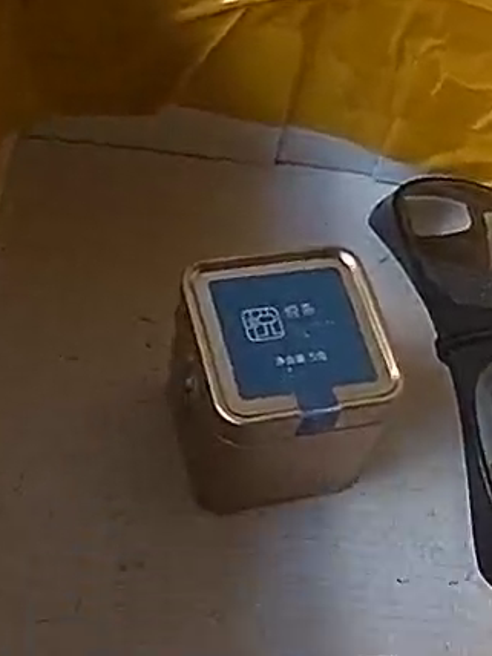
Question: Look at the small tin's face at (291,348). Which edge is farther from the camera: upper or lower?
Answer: Upper.

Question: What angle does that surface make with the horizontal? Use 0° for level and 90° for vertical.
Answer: 1°.

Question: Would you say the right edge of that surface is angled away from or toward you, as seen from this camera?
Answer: Away.

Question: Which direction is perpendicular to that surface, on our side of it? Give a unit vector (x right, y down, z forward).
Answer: x=0.15, y=-0.54, z=-0.83

